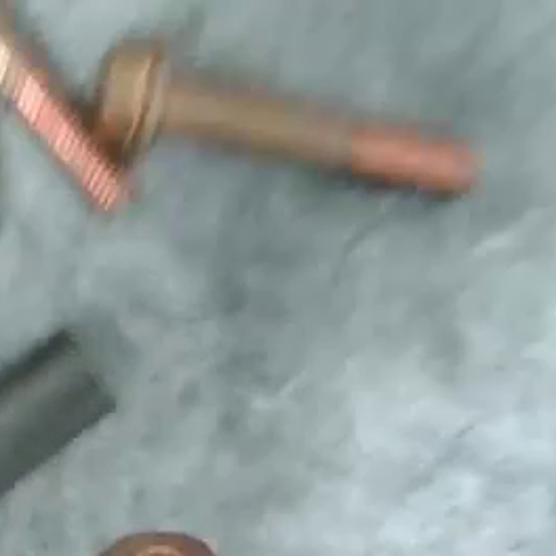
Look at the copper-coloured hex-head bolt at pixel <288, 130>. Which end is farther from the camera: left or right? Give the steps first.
Ends: left <99, 86>; right <477, 173>
Axis, right to left (right, down, forward): [-0.92, -0.16, -0.36]
Result: right
